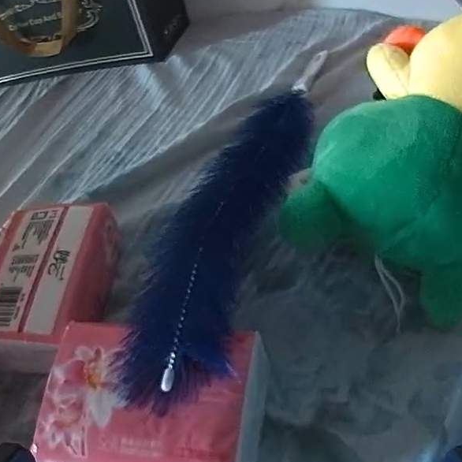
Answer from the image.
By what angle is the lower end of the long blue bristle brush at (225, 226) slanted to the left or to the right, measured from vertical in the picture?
left by 27 deg

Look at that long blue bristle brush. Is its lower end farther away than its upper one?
no

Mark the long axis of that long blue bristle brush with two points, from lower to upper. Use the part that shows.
(134, 407) and (320, 50)

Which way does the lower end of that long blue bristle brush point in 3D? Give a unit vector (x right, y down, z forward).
[-0.31, 0.62, -0.72]

